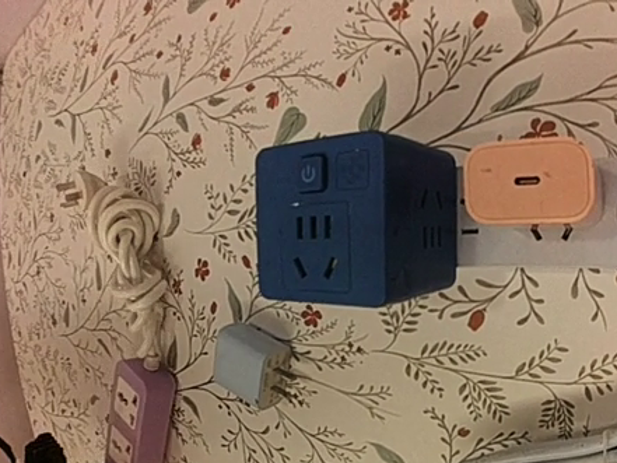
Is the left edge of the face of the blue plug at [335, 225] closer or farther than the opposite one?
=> farther
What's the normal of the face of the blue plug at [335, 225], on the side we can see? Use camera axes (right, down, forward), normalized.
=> [-0.64, 0.03, -0.77]
